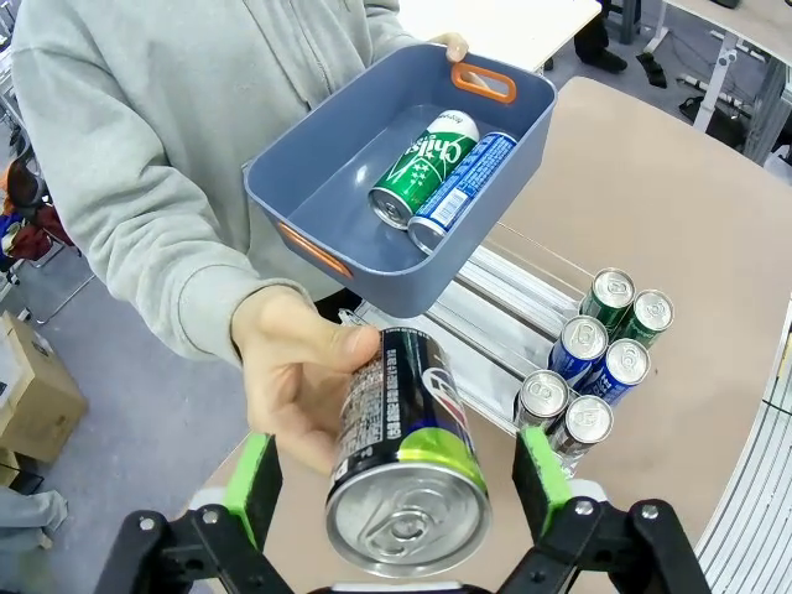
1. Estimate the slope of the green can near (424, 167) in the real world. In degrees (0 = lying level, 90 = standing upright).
0 deg
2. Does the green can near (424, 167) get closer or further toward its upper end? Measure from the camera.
further
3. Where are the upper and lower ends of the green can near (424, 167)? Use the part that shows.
(470, 118) and (378, 216)
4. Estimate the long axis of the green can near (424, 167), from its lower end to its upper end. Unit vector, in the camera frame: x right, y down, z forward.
[0.60, -0.74, 0.29]
